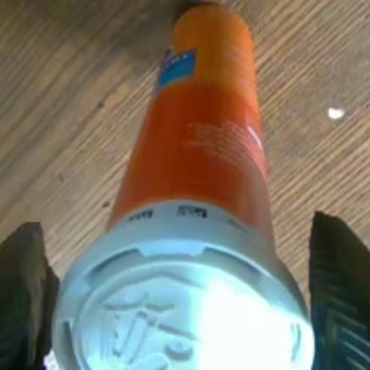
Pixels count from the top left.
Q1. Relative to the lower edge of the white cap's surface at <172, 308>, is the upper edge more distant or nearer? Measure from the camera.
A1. nearer

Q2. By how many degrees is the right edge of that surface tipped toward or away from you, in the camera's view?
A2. 9° toward

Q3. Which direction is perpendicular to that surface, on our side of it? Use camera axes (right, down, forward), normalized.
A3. x=-0.10, y=0.43, z=-0.90

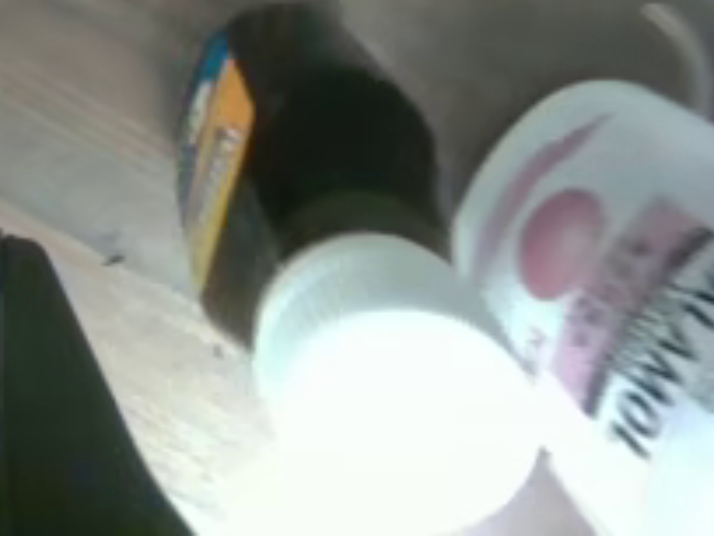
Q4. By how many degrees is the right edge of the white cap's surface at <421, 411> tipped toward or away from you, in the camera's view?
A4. 16° away

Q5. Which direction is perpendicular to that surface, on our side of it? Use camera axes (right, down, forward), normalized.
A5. x=0.22, y=0.35, z=-0.91

